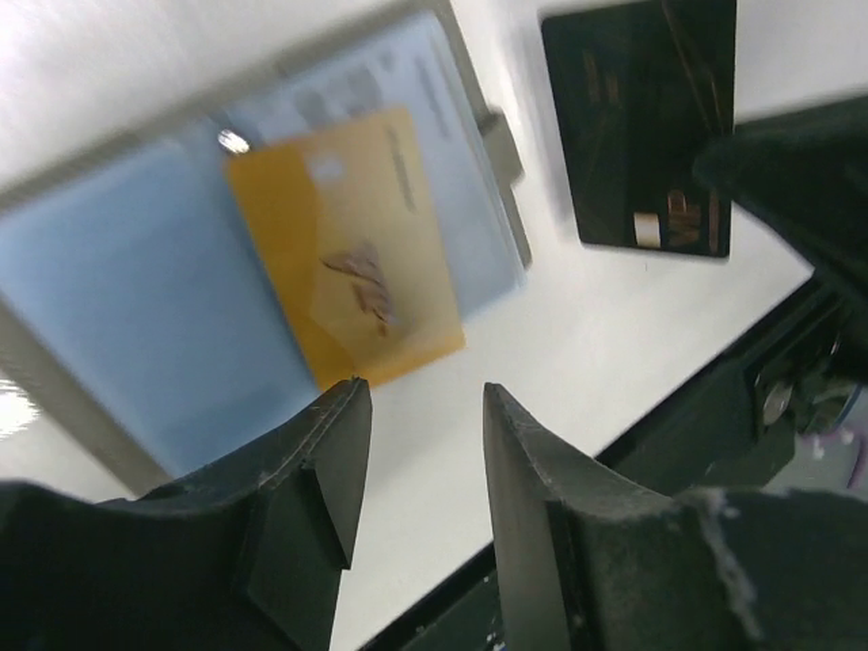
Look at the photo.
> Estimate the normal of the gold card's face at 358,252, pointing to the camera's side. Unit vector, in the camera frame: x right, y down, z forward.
x=0.41, y=0.35, z=-0.84
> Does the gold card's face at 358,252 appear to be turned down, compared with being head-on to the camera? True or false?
true
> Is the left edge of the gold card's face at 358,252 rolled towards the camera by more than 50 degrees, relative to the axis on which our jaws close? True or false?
false
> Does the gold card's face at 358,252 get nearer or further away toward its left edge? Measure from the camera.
nearer
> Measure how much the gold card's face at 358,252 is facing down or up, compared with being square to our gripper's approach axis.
up by 28 degrees
